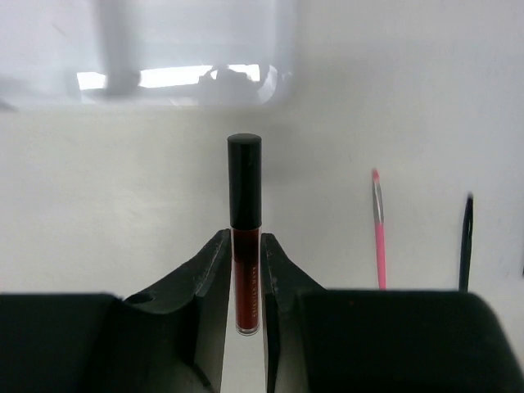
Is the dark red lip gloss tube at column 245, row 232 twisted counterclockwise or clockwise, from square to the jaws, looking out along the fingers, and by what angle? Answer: 0°
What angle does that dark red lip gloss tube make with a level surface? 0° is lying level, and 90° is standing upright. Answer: 7°
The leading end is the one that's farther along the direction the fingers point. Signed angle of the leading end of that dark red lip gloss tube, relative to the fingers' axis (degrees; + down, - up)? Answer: -66
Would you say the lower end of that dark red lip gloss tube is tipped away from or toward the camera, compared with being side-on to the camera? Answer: away
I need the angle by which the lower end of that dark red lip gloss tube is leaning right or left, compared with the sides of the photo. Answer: right by 1°
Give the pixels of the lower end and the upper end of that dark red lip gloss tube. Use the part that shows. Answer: column 247, row 335 and column 244, row 133
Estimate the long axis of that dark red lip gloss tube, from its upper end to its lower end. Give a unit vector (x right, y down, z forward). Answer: [-0.01, 0.90, 0.43]
